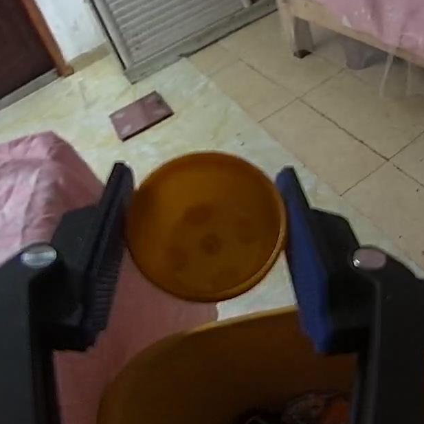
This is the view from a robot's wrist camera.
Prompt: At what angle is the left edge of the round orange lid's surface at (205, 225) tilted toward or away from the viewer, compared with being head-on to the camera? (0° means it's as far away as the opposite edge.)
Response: 1 deg away

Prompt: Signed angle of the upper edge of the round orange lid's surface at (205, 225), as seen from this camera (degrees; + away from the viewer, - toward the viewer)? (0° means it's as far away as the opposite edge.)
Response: 5

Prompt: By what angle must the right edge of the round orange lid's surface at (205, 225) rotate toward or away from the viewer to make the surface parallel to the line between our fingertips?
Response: Turn it 2 deg away from the viewer

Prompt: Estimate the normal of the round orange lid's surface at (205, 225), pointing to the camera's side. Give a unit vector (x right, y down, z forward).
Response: [-0.01, -0.12, -0.99]

